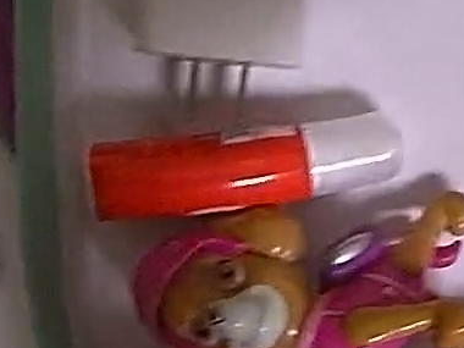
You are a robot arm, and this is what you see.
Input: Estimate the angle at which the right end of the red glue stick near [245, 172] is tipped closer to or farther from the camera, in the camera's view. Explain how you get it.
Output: Ends: right [401, 143]; left [88, 187]
Axis, left to right (right, down, forward): [0.99, -0.14, 0.04]
Result: 3° farther
